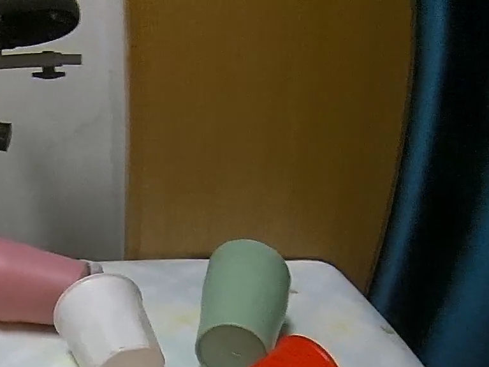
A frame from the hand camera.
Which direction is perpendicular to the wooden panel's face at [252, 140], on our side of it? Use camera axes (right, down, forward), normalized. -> [0.27, 0.25, -0.93]
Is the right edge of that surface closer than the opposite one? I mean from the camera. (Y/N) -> N
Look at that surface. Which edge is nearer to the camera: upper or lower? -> the upper edge
